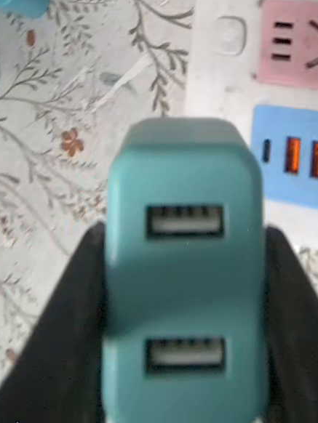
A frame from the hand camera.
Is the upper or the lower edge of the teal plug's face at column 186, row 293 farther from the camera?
The lower edge
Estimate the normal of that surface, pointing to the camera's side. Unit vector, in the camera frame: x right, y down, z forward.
[-0.01, 0.27, -0.96]
